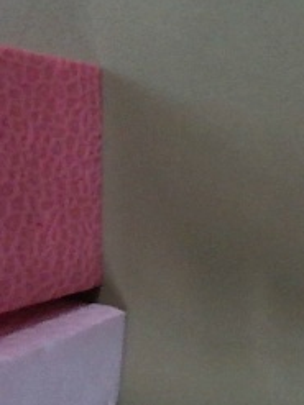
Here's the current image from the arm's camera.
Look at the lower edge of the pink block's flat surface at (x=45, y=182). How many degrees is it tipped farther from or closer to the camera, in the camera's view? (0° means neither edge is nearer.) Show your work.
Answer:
Normal (right, down, forward): (0.87, 0.03, -0.50)
Result: Farther by 2°.
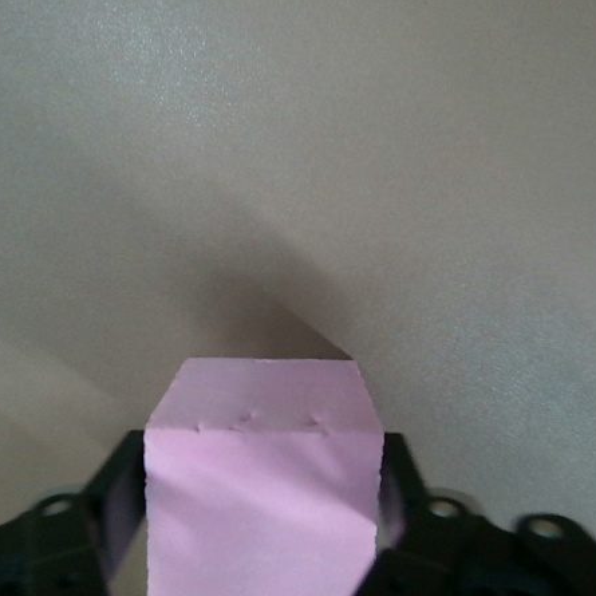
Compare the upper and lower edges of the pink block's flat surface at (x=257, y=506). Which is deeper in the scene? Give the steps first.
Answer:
Normal (right, down, forward): (0.03, 0.18, -0.98)
Result: Lower.
